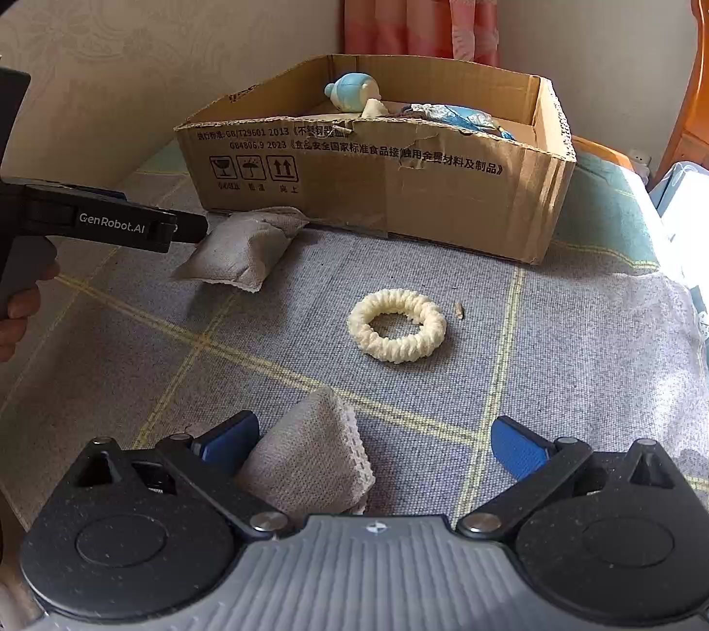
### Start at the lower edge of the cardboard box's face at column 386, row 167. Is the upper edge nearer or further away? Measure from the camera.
nearer

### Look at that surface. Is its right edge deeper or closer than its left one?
closer

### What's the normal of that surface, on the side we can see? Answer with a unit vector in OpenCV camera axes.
x=-0.34, y=0.75, z=-0.57

